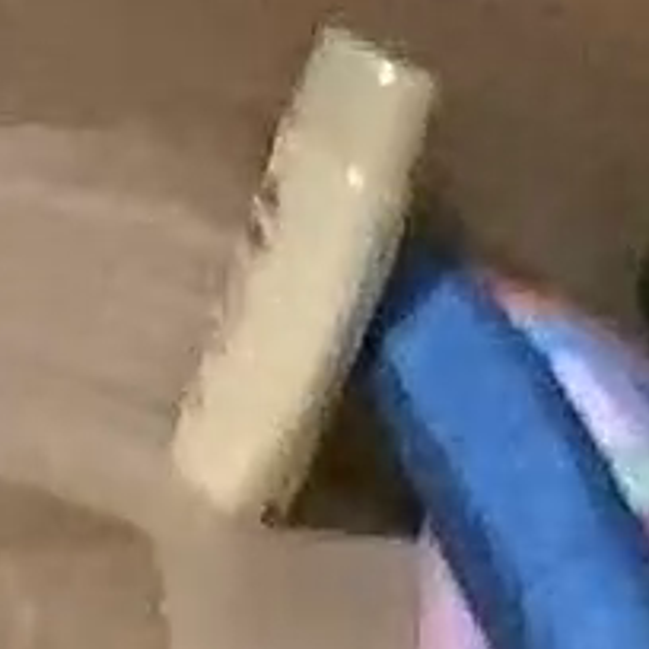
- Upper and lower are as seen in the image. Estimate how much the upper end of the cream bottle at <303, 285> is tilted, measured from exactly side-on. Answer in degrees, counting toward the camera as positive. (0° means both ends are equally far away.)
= 16
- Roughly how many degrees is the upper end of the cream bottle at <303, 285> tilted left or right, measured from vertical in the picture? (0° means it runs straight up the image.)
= Right by 19 degrees
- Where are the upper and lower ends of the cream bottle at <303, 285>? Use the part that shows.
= <383, 45> and <214, 524>
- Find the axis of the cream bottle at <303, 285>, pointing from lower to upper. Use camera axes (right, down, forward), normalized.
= [0.37, -0.89, -0.28]
